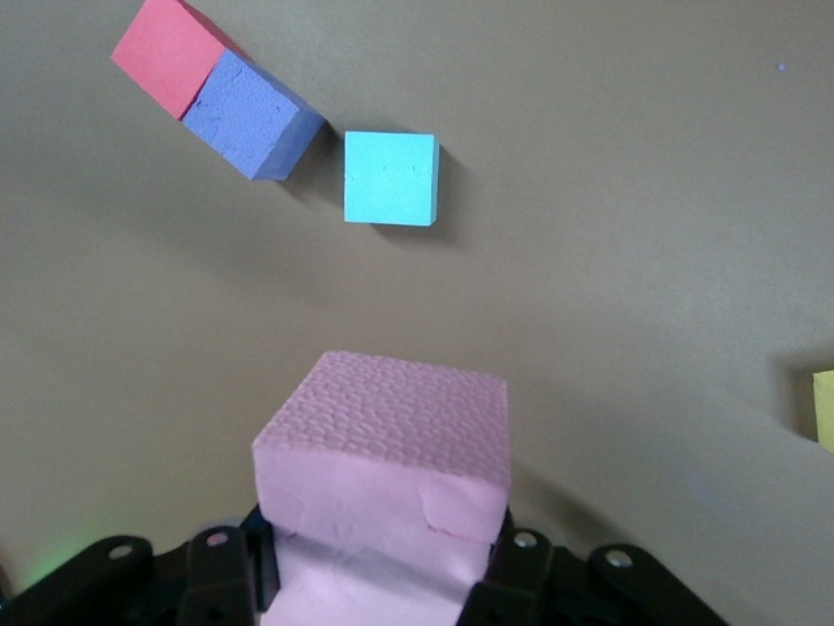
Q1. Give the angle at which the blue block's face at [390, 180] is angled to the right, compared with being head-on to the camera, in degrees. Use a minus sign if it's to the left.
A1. -8

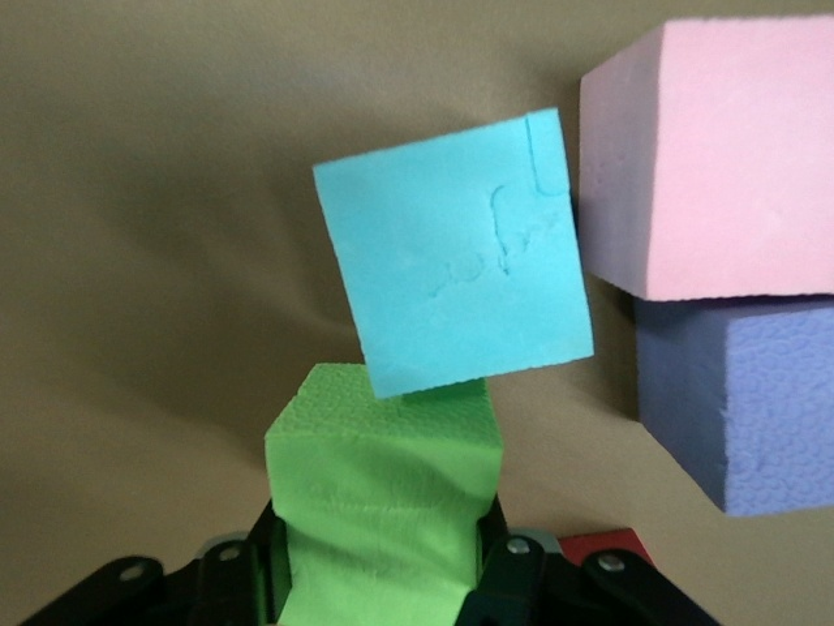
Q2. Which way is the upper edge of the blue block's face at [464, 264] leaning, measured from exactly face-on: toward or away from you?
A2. Toward me

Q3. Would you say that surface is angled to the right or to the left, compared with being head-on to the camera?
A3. To the right

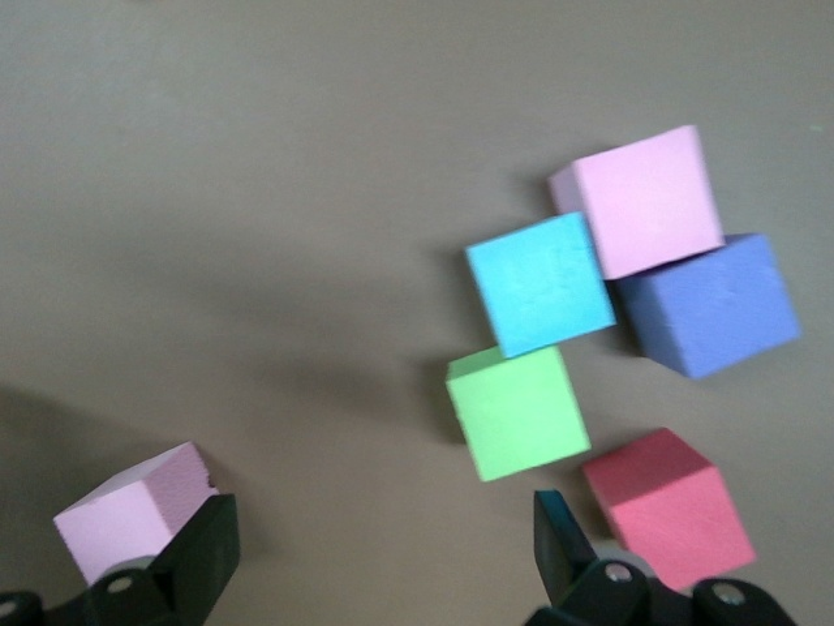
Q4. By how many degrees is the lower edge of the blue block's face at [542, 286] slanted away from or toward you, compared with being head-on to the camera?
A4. Away from me by 4°

